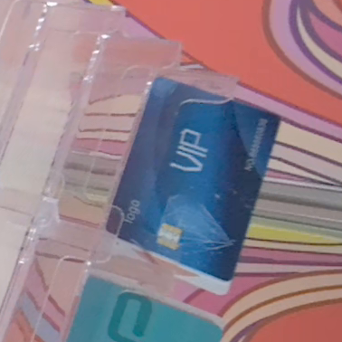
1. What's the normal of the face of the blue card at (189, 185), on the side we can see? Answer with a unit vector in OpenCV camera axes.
(0.57, -0.31, -0.76)
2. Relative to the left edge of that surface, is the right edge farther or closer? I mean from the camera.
farther
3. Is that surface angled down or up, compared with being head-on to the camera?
up
